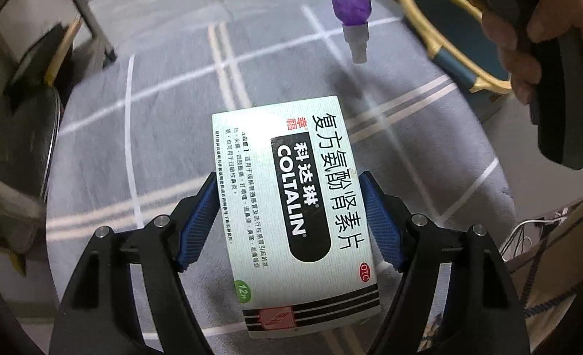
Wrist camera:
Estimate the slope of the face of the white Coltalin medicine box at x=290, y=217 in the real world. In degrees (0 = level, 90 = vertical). 5°
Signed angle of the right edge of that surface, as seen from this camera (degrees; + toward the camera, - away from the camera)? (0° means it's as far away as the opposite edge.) -2
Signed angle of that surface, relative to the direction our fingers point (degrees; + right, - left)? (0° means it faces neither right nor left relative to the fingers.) 1
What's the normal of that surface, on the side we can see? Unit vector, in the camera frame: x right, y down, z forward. (0.04, -0.14, -0.99)
